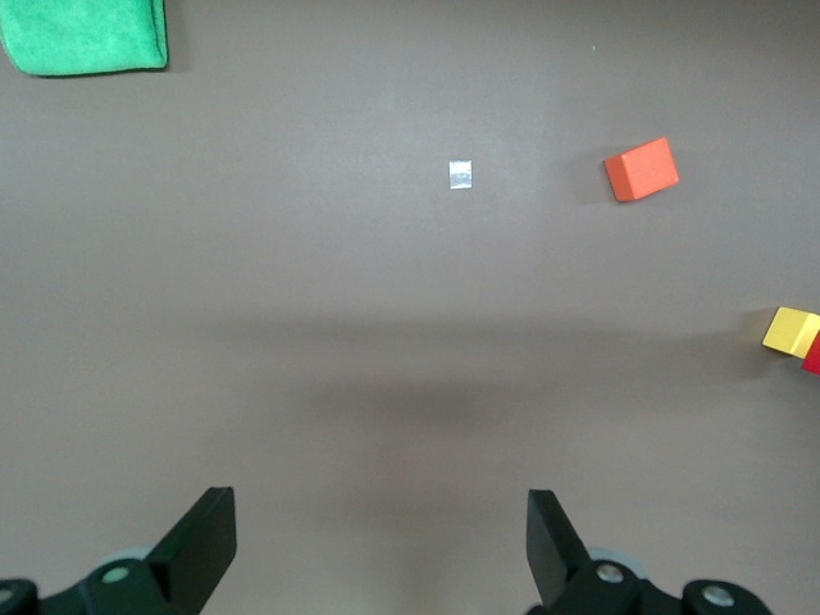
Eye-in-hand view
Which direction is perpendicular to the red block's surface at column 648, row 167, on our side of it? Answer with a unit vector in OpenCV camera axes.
x=0.01, y=0.19, z=-0.98
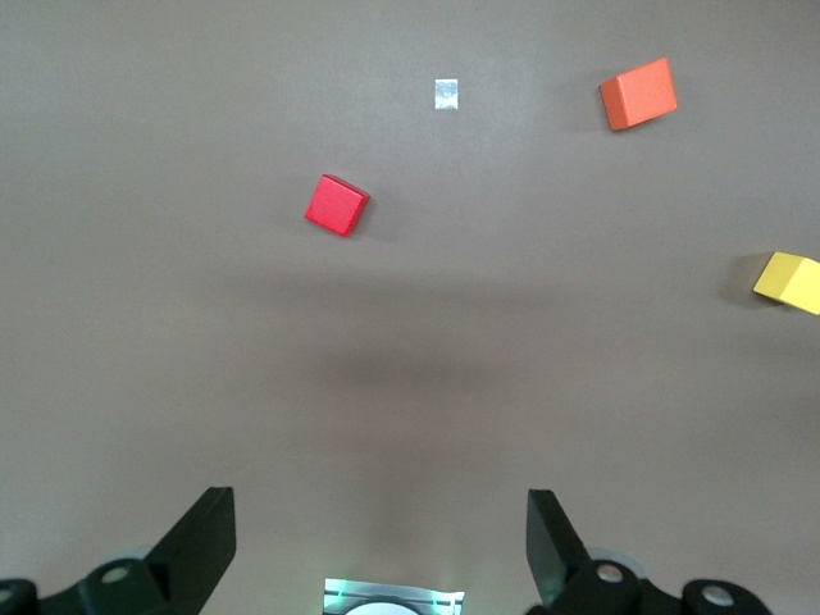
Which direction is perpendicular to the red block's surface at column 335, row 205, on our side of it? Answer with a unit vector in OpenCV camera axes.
x=-0.11, y=0.30, z=-0.95
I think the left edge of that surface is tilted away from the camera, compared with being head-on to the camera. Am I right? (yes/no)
yes
